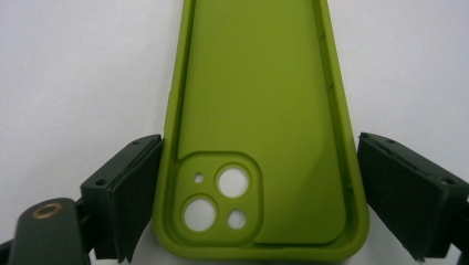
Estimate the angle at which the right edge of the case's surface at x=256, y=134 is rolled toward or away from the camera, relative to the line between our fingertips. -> 0 deg.
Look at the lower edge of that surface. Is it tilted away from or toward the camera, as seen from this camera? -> Toward the camera.
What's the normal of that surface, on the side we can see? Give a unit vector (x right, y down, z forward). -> x=0.00, y=-0.39, z=-0.92
